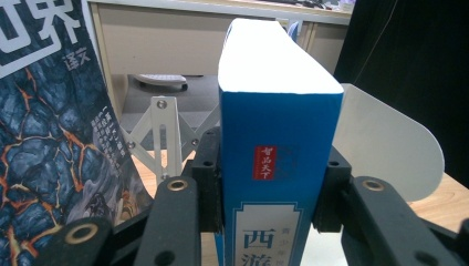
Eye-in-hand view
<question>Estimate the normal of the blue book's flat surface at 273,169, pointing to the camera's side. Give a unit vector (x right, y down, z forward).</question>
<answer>[0.05, 0.50, -0.86]</answer>
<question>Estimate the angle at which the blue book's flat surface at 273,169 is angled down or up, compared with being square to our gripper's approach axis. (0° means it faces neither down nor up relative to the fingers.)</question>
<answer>11 degrees down</answer>
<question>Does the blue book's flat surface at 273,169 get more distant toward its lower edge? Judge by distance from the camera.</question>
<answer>Yep</answer>
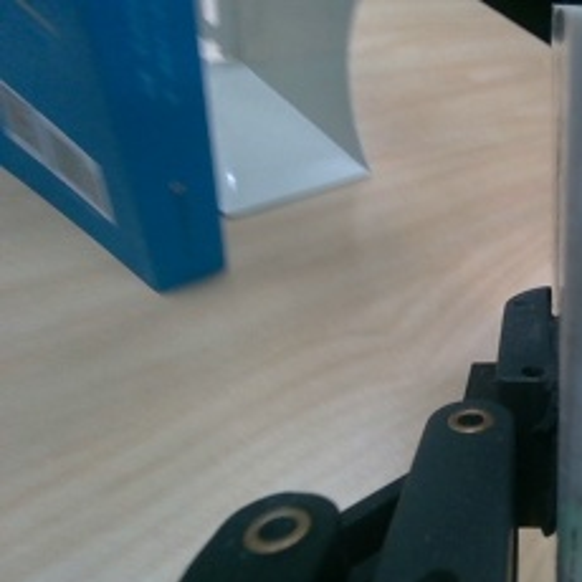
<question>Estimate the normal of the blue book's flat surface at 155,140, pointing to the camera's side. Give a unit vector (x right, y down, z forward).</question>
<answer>[0.51, 0.61, -0.61]</answer>
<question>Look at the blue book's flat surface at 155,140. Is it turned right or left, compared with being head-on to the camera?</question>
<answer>Right</answer>
